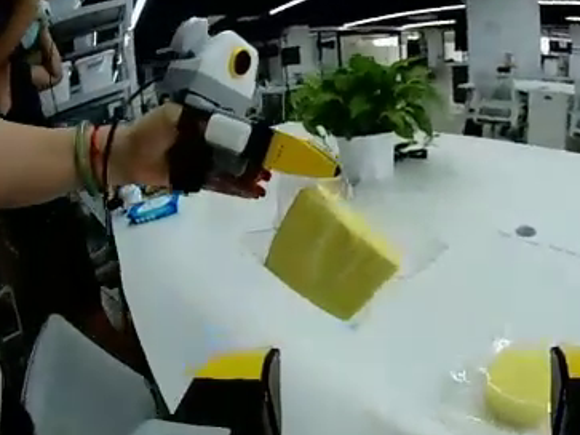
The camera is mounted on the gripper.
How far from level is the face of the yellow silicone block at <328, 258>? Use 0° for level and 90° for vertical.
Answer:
74°
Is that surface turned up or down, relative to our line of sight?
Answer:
down
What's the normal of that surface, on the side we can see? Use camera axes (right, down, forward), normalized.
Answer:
(-0.41, 0.19, -0.89)
